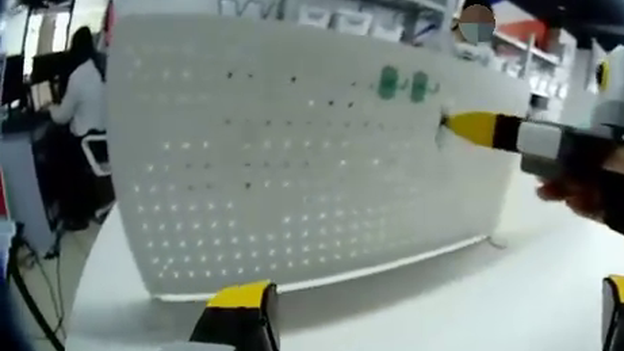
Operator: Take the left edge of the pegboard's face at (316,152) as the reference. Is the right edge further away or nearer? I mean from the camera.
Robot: Further away
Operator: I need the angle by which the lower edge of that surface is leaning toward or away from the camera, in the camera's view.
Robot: Away by 19 degrees
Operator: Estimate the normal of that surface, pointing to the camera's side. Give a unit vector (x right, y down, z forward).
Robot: x=0.27, y=0.37, z=-0.89
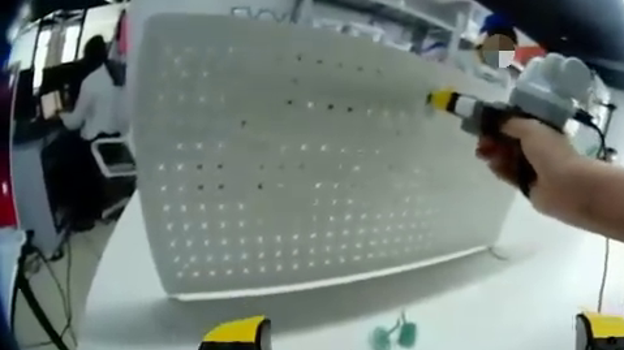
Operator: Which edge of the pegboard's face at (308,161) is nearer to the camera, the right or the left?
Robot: Left
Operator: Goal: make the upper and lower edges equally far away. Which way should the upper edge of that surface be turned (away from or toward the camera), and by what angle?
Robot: Turn it away from the camera by 20 degrees
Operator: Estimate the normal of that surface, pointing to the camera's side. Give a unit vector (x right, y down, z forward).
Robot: x=0.25, y=0.38, z=-0.89
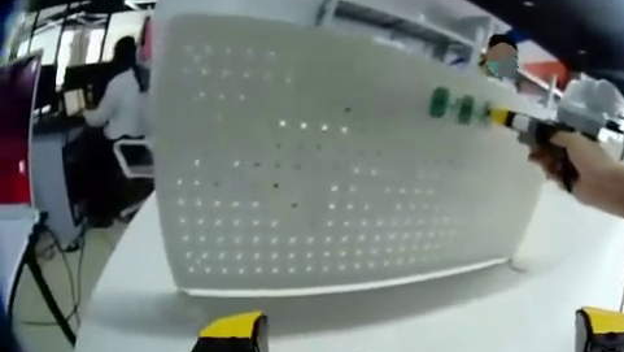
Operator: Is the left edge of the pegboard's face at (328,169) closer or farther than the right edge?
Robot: Closer
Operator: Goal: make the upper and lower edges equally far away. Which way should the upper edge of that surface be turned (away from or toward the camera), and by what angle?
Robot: Turn it away from the camera by 19 degrees
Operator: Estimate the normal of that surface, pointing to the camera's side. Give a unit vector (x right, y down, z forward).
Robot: x=0.17, y=0.34, z=-0.93
